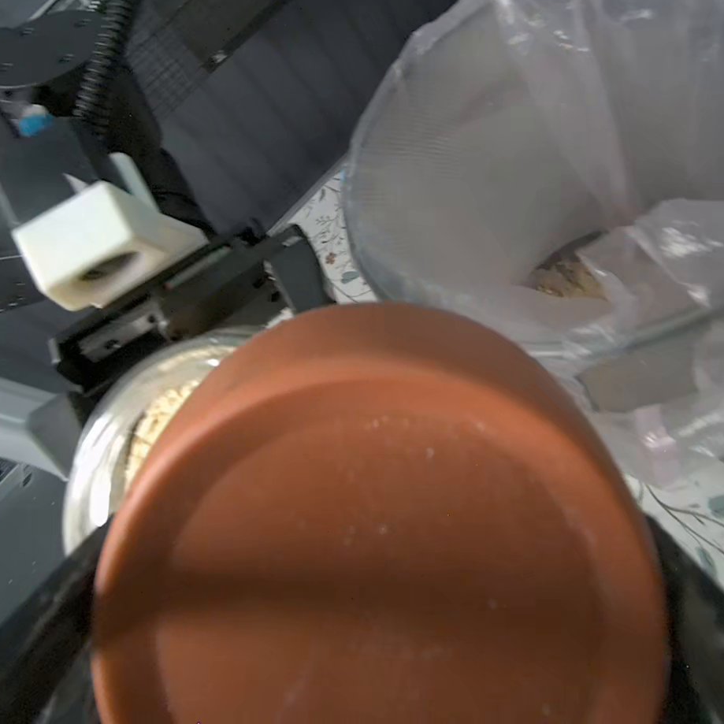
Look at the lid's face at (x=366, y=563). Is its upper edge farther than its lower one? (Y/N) N
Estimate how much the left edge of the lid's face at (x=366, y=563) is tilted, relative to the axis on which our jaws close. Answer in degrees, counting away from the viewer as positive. 0
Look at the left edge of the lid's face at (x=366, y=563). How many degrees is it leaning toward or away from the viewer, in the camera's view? Away by 3°
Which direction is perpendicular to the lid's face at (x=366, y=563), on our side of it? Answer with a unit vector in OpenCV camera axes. [-0.06, 0.35, -0.93]
